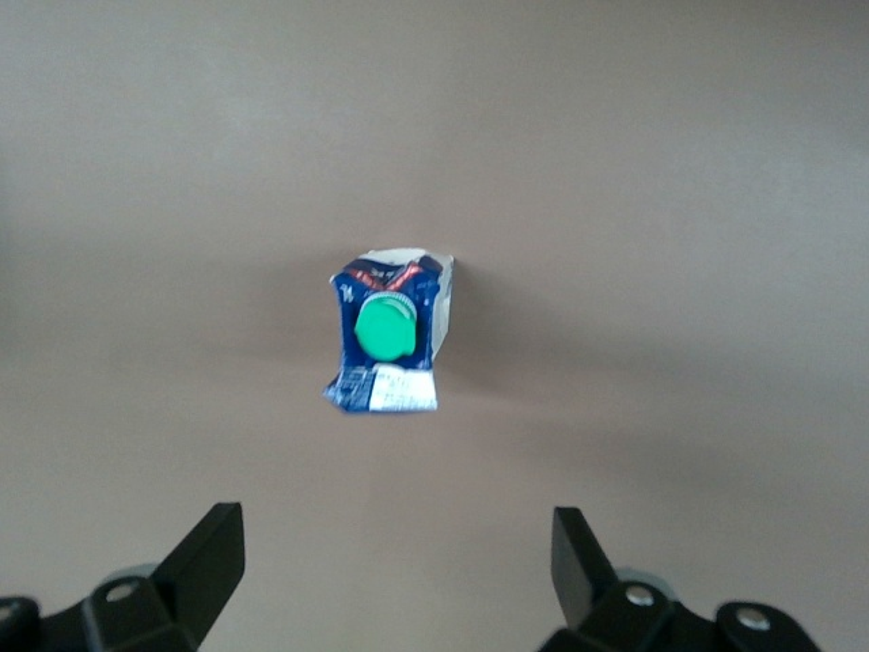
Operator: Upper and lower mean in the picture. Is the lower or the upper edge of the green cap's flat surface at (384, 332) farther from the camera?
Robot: The lower edge
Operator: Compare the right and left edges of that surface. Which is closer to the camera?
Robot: The right edge
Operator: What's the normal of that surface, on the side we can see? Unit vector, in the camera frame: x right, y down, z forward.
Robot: x=-0.14, y=0.24, z=-0.96
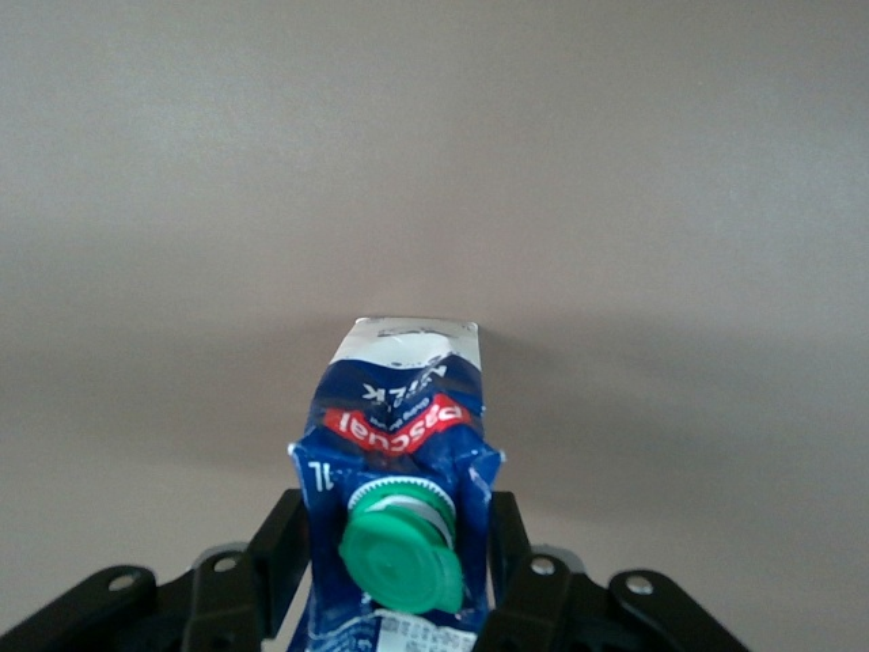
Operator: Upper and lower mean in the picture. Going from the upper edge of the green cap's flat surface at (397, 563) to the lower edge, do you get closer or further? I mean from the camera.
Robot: Further
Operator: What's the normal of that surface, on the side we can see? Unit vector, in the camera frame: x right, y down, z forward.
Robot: x=-0.24, y=0.31, z=-0.92
